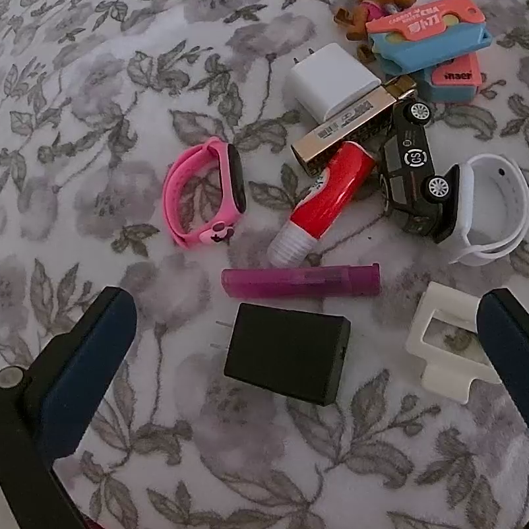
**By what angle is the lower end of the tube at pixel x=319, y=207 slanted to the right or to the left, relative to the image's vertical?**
36° left.

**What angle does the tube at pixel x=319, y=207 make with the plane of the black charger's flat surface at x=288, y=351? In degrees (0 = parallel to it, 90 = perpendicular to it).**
6°.

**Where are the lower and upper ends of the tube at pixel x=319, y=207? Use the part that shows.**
x=275, y=267 and x=362, y=147

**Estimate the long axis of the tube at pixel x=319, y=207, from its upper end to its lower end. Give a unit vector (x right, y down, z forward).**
[-0.59, 0.80, 0.15]

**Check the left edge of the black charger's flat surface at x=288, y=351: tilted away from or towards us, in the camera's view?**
Away.

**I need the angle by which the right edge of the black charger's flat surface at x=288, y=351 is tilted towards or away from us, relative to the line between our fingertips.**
17° towards.

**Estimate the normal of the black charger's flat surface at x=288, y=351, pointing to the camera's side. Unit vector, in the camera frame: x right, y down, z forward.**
[-0.37, -0.23, -0.90]

